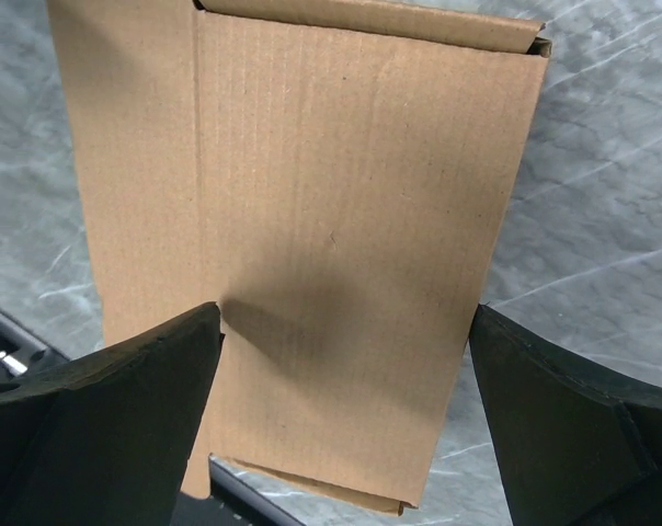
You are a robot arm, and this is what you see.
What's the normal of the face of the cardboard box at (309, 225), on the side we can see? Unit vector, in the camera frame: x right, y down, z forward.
(-0.24, 0.40, -0.89)
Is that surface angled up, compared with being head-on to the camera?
No
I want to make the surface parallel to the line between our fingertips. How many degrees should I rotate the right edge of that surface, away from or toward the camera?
Turn it 10 deg away from the camera
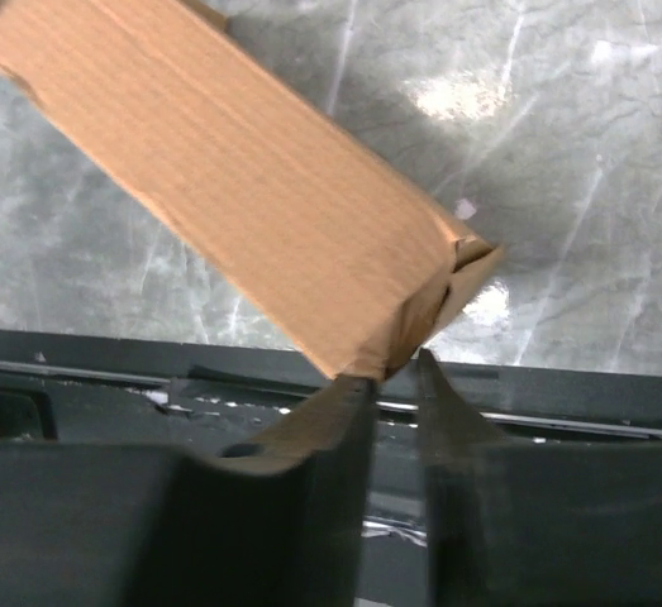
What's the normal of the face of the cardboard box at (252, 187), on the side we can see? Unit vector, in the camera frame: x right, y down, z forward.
(-0.20, -0.17, -0.96)
